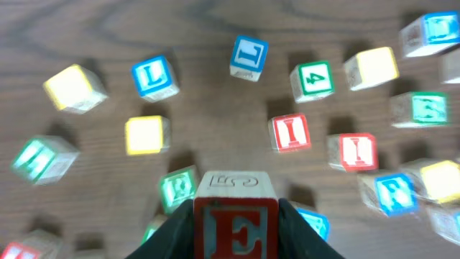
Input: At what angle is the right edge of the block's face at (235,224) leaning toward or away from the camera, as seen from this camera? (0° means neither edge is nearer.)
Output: 2° toward the camera
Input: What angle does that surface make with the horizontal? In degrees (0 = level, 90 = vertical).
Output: 5°
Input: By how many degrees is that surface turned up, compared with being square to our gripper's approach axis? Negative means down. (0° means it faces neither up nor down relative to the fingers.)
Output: 26
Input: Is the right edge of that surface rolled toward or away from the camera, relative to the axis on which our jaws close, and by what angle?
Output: 3° toward the camera
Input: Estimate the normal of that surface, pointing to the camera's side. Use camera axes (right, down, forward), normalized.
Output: (-0.06, 0.01, -1.00)
